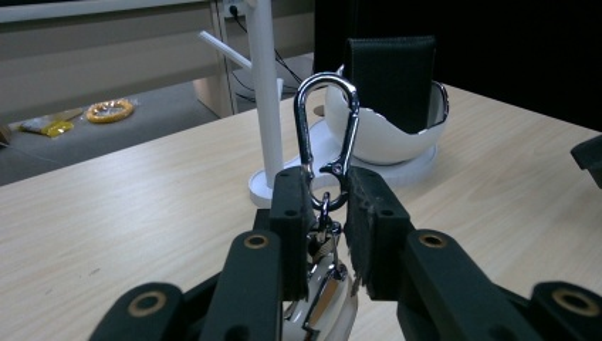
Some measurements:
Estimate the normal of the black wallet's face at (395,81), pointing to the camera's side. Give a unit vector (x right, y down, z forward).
(0.17, 0.34, -0.92)
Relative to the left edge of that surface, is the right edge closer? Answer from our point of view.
No
